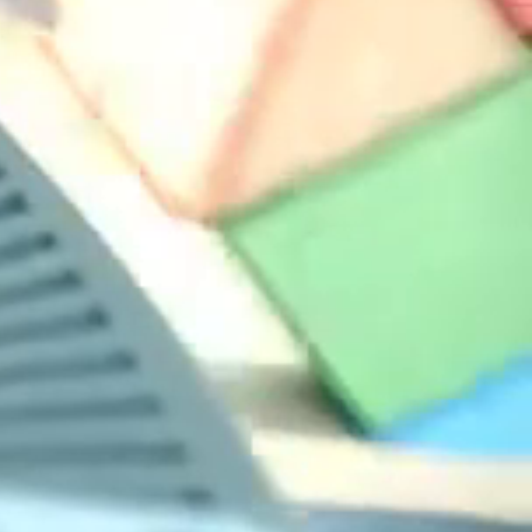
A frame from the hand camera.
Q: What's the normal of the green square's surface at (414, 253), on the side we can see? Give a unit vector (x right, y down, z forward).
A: x=0.34, y=0.61, z=-0.72
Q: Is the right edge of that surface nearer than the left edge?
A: No.
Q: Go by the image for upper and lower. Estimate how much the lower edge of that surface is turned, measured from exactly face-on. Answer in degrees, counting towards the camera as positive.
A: -41
